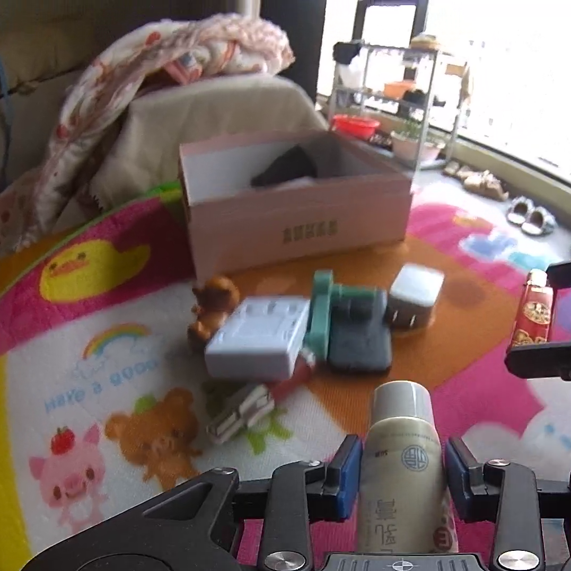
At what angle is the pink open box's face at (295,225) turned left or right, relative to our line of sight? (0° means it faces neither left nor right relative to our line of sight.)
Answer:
right by 20°
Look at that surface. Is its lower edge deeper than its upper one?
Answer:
yes
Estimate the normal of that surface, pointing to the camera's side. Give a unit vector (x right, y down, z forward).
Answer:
x=0.31, y=0.50, z=-0.81
